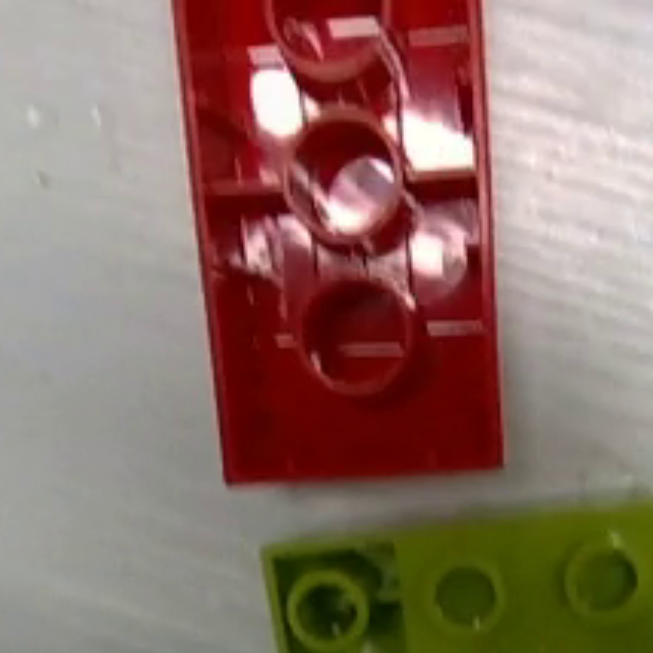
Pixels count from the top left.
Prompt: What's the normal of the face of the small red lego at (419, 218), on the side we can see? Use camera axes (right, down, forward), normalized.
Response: [-0.03, 0.01, -1.00]

